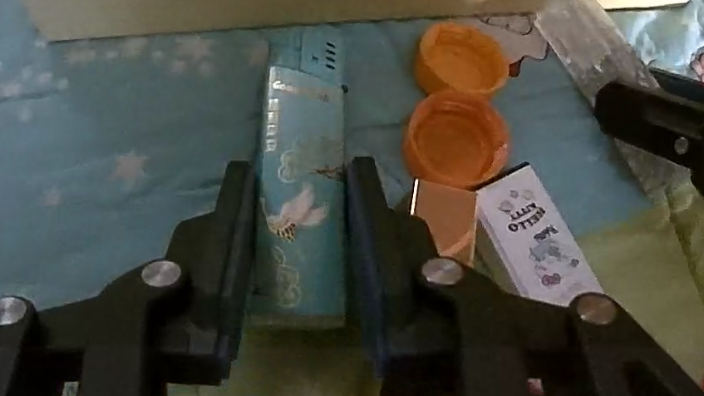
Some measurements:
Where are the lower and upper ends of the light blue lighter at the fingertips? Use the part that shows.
x=301, y=329 and x=298, y=61

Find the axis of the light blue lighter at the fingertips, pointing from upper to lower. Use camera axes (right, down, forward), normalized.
(0.06, 0.92, -0.38)

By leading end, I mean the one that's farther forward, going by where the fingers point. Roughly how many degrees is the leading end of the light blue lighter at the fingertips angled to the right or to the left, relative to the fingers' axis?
To the left by 1°

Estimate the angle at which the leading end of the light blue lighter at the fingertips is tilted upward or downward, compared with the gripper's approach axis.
Upward by 35°

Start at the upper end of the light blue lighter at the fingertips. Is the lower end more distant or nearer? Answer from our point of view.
Nearer

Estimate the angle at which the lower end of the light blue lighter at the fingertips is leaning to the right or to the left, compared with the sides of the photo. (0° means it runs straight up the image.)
To the right by 1°

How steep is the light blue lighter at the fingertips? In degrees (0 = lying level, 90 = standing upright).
1°

